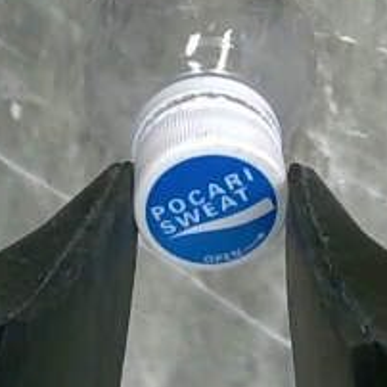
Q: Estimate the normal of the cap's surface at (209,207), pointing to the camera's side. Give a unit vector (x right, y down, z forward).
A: [0.00, 0.50, -0.86]
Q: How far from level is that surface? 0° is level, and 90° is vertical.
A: 21°
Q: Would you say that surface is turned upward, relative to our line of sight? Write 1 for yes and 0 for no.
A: 0
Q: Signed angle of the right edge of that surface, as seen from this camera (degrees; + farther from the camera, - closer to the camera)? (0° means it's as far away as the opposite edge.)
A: 1
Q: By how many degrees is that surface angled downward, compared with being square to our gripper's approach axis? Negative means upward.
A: -27
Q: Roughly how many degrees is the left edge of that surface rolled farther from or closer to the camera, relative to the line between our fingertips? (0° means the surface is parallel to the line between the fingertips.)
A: closer by 3°
